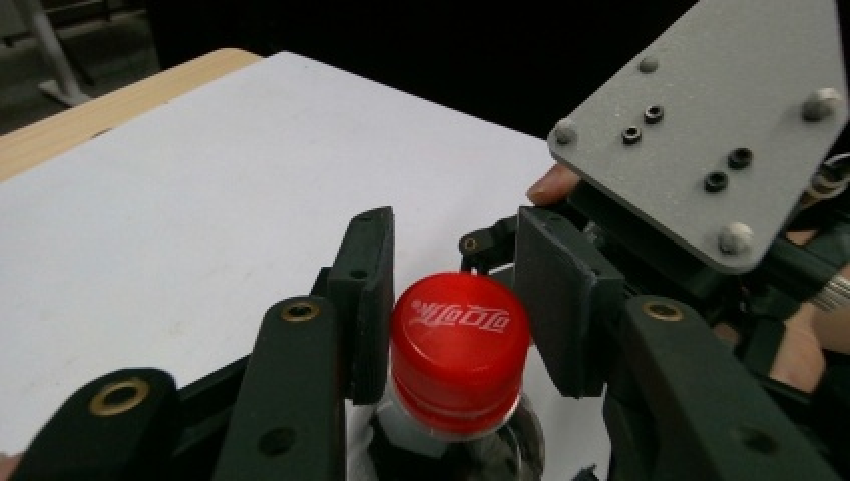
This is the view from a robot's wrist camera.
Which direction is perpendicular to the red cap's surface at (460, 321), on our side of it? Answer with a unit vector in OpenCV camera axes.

[0.05, -0.71, -0.70]

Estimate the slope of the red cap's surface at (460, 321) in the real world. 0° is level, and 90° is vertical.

6 deg

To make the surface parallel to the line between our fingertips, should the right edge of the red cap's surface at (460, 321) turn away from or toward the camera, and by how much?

turn it toward the camera by 3 deg

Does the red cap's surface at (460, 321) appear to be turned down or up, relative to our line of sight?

up

